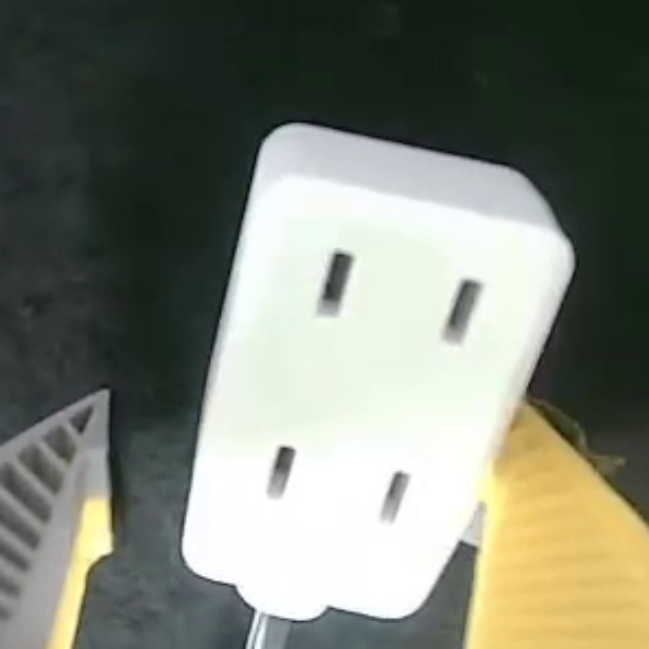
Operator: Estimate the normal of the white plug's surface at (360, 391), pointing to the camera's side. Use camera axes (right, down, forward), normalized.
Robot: [-0.02, 0.47, -0.88]
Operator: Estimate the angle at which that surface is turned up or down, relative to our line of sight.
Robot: Down by 32 degrees.
